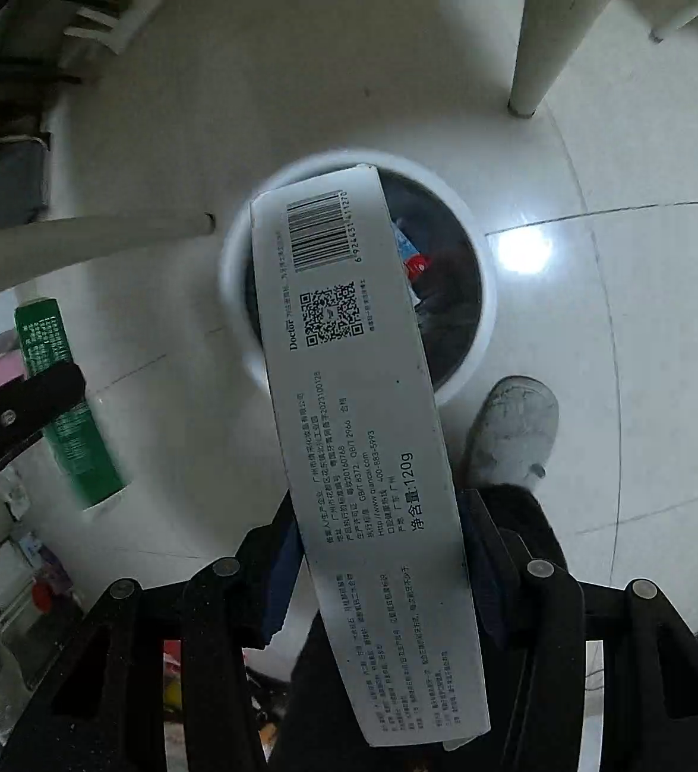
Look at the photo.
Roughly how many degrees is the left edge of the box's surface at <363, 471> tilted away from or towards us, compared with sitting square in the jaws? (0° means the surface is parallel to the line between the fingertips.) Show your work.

Normal (right, down, forward): x=-0.18, y=-0.12, z=-0.98
Line between the fingertips: x=1.00, y=0.00, z=-0.09
Result: Away from us by 5 degrees.

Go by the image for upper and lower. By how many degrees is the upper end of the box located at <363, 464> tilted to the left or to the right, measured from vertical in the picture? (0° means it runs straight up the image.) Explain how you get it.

Ends: upper <310, 173>; lower <430, 747>
Result: To the left by 12 degrees.

